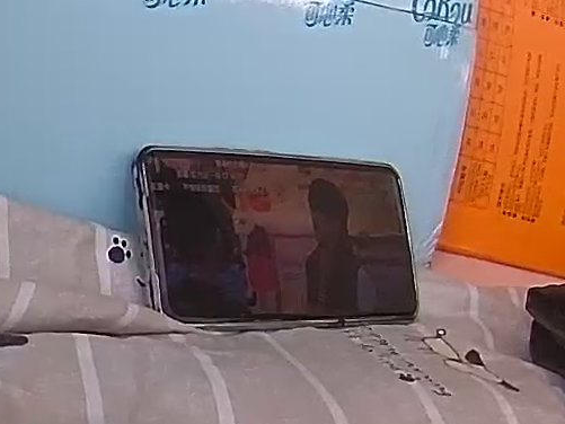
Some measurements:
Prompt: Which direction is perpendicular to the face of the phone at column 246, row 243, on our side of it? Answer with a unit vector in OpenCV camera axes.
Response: [0.58, -0.30, -0.76]

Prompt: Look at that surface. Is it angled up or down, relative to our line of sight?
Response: up

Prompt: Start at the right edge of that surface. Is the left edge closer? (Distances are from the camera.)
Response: yes

